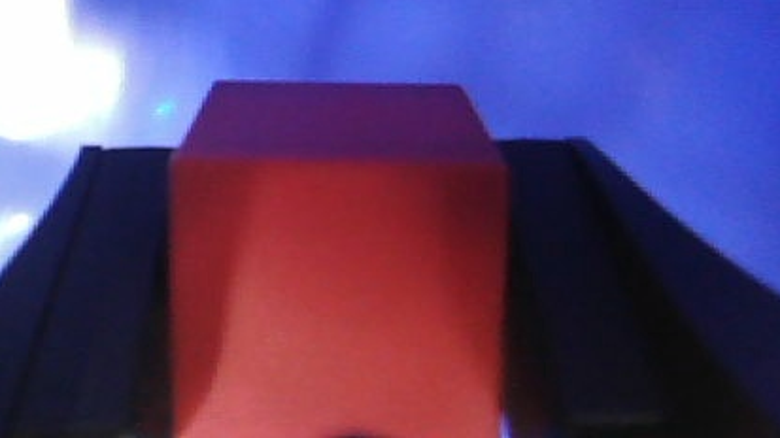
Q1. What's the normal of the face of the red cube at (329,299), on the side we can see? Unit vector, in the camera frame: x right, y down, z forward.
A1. (0.08, 0.40, -0.91)

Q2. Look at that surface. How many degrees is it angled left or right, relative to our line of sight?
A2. 1 deg right

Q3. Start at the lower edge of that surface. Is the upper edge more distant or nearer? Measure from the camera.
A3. nearer

